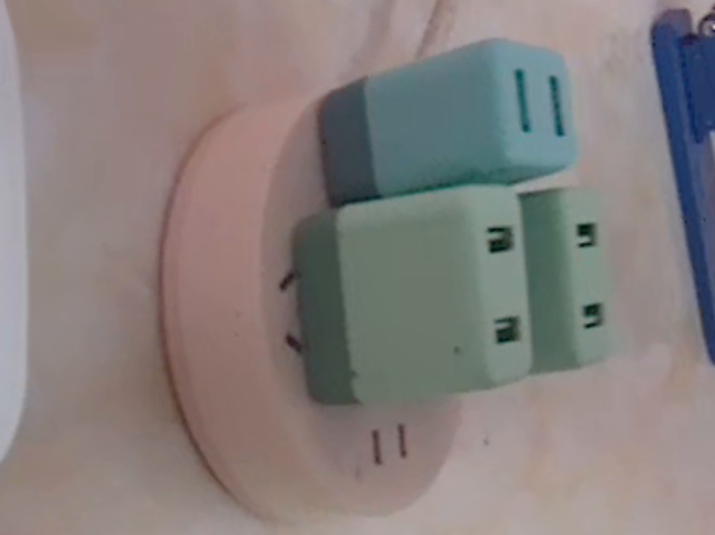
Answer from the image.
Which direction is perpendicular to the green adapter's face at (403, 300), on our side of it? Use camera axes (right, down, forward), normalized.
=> x=-0.49, y=0.05, z=-0.87
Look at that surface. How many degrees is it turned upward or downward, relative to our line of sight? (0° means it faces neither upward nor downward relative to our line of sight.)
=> 5 deg down
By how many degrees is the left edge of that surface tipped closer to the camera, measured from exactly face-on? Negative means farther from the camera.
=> -27
